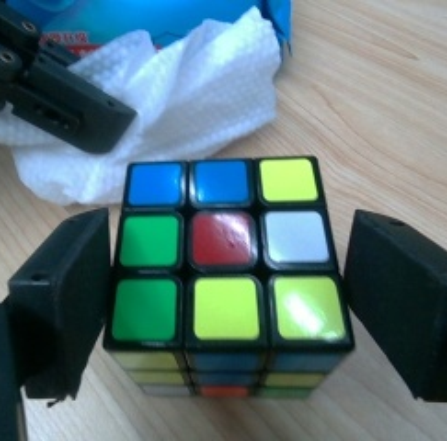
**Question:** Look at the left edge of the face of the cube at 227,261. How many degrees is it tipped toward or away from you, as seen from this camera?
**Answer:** 0°.

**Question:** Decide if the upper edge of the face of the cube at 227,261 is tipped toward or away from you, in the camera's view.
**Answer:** Away.

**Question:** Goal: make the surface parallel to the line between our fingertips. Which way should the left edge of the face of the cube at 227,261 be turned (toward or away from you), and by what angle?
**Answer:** Turn it 5° toward me.

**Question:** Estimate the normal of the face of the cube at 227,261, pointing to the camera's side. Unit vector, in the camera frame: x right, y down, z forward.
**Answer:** [-0.01, -0.53, -0.85]

